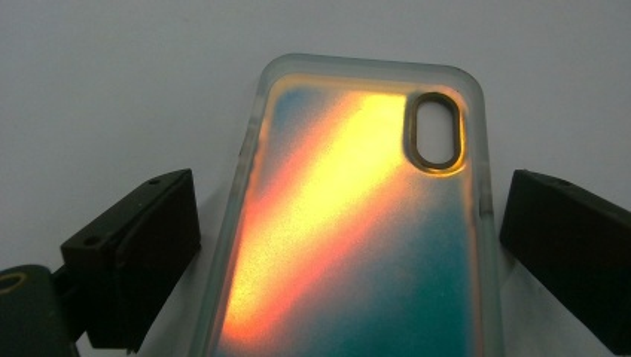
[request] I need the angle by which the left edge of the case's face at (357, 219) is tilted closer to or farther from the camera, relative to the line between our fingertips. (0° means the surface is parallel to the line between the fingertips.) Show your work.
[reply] Normal (right, down, forward): [-0.02, -0.40, -0.92]
Line between the fingertips: [1.00, 0.00, 0.00]
Result: farther by 1°
